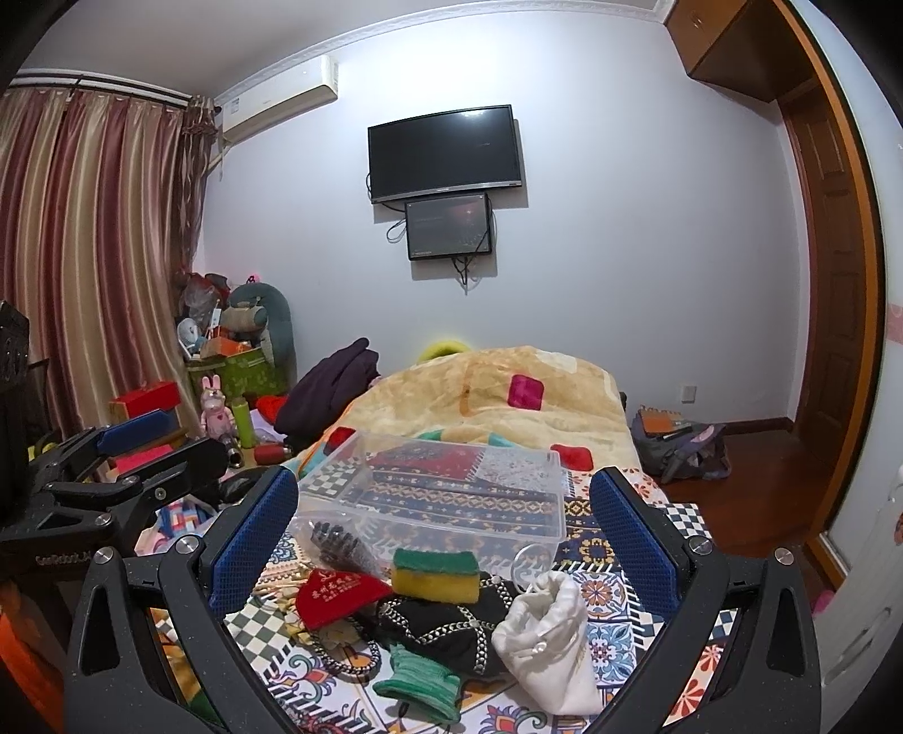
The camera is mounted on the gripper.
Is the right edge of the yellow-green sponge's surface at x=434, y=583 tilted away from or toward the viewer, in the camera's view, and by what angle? 3 degrees toward
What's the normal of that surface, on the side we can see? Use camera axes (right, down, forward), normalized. (-0.01, -0.25, -0.97)
